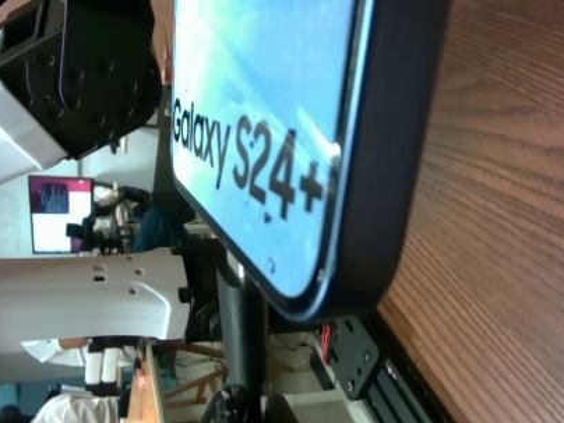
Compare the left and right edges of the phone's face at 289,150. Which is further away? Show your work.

Normal (right, down, forward): (-0.89, -0.04, -0.46)
Result: left

